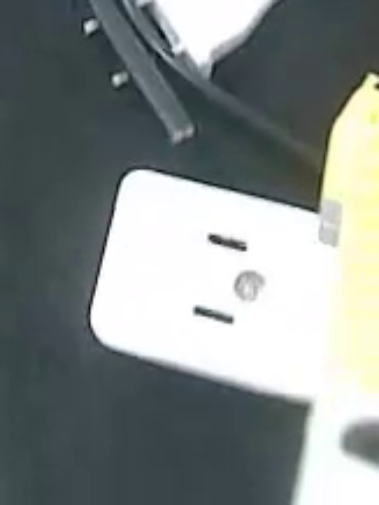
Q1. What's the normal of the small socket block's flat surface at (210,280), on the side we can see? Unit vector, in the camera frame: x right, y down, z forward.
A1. (-0.06, -0.19, -0.98)

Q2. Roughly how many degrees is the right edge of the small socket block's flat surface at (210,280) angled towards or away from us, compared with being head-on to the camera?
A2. 3 degrees towards us

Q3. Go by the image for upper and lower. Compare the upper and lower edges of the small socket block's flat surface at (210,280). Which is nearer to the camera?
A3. The lower edge

